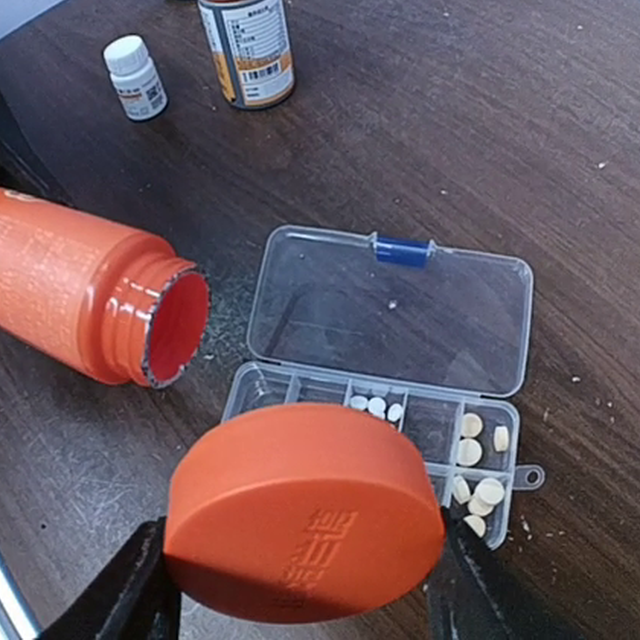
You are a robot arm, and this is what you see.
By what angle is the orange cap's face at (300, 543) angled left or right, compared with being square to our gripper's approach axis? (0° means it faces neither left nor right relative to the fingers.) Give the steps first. Normal (right, down, forward): (0.13, 0.44, -0.89)
Fingers: (-0.04, -0.49, 0.87)
Result: 5° right
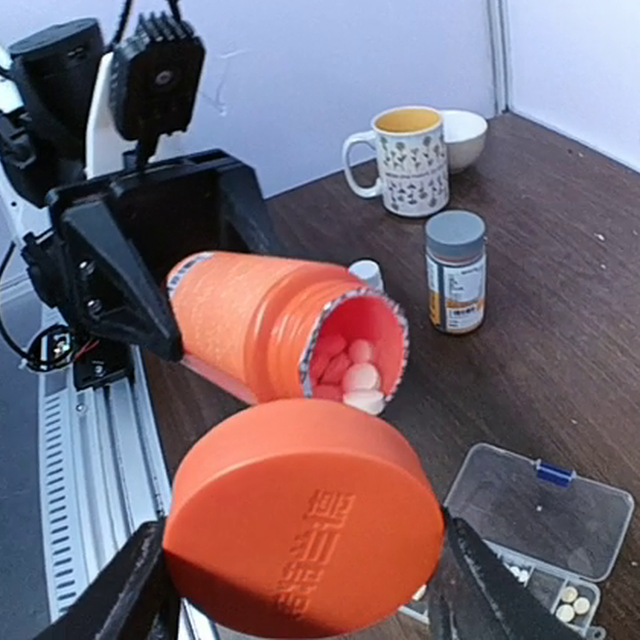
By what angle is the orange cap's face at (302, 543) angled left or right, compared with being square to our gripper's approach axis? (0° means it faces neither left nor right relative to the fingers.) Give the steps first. Normal (right, down, forward): (0.14, 0.26, -0.95)
Fingers: (-0.04, -0.49, 0.87)
Result: 6° right
